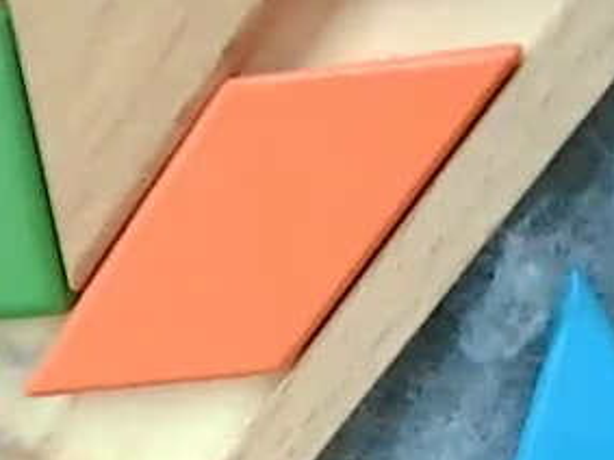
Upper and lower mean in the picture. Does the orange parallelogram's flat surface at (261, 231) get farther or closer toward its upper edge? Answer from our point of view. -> closer
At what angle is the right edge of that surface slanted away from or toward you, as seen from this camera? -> toward by 13 degrees
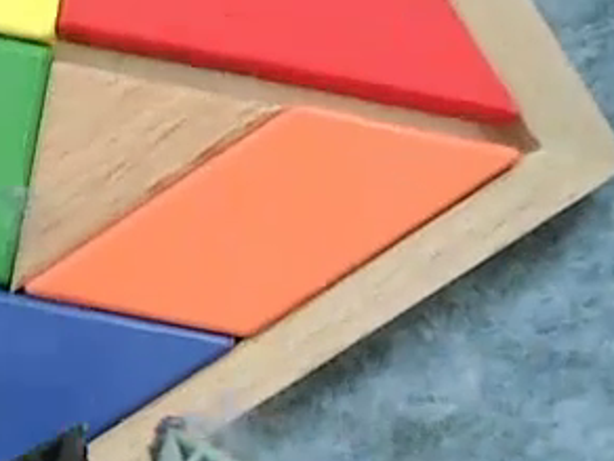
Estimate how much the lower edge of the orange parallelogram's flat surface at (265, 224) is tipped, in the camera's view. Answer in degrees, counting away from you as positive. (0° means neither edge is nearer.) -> 0
